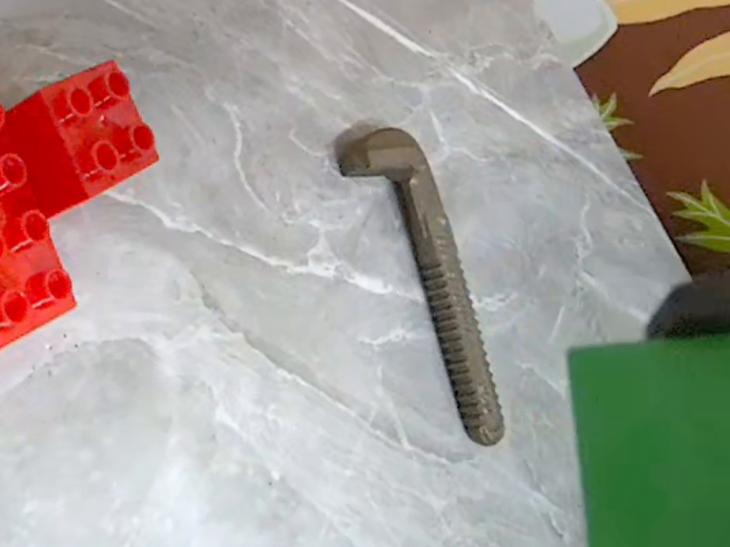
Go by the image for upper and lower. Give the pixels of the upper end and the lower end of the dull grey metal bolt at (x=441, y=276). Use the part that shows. (x=395, y=121) and (x=491, y=444)
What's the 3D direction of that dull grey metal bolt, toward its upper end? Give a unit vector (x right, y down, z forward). (-0.25, -0.97, -0.02)
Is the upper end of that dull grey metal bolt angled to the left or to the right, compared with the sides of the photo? left
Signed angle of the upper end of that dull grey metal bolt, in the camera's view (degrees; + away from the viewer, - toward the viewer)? -2
